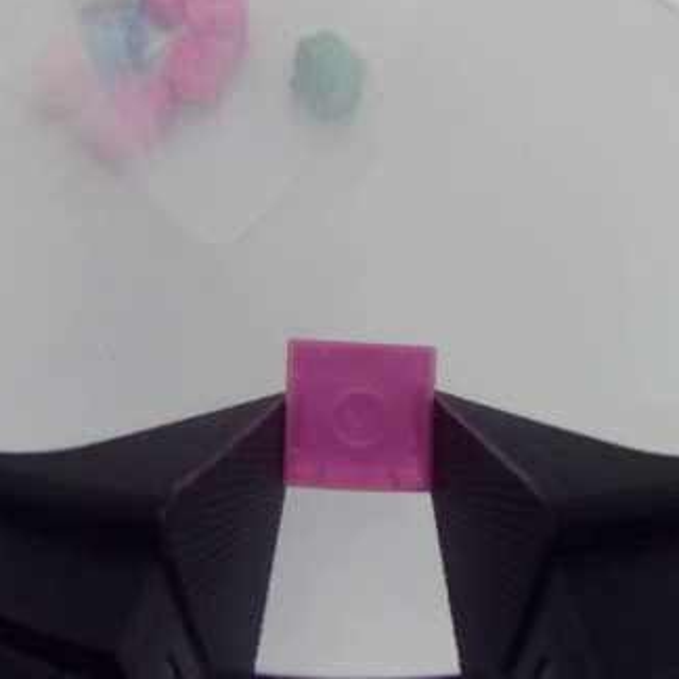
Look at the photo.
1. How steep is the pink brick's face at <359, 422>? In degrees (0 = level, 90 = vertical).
16 degrees.
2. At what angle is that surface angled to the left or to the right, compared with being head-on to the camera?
0 degrees.
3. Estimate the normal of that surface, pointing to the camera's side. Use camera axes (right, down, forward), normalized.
x=-0.04, y=-0.03, z=-1.00
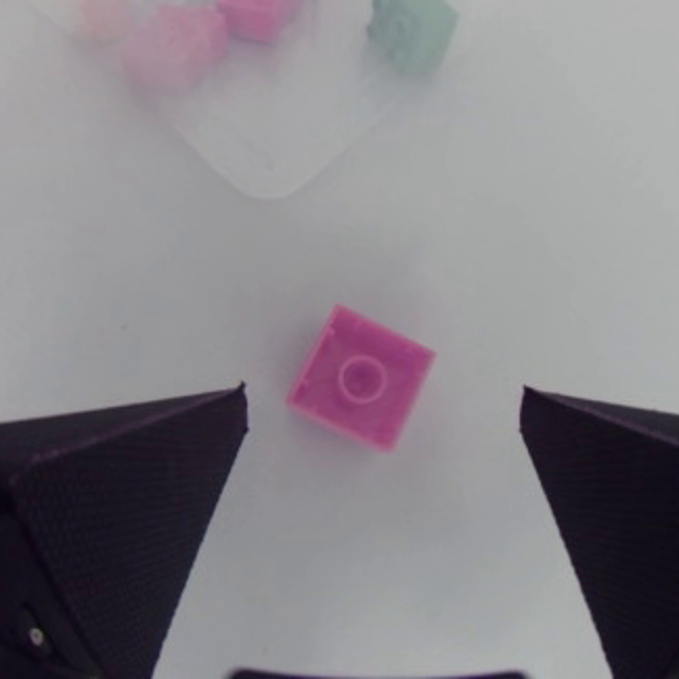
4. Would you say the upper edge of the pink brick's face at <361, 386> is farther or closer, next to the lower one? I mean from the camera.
Farther.
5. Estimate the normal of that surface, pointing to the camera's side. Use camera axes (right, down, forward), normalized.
x=-0.04, y=-0.28, z=-0.96
